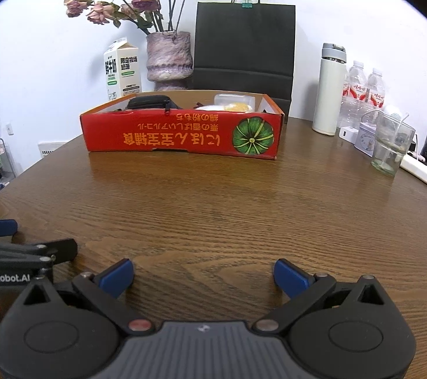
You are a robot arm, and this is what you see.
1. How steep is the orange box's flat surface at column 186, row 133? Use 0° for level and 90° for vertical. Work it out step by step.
Normal (right, down, forward): (-0.13, 0.58, -0.80)
Up: (0.03, -0.84, -0.54)
Result: 87°
